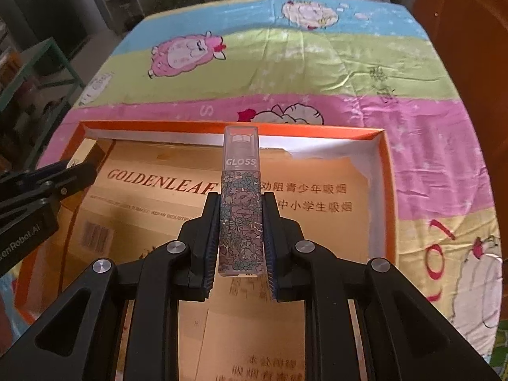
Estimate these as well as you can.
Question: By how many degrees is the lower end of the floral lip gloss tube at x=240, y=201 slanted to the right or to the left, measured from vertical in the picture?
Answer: left by 1°

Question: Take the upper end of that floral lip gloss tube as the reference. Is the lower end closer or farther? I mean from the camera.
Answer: closer

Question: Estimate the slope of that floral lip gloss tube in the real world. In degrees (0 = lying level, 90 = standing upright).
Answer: 7°

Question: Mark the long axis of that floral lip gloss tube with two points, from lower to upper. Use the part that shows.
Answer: x=240, y=275 and x=241, y=125

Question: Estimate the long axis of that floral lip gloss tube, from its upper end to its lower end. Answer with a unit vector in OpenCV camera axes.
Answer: [0.02, 0.86, -0.52]

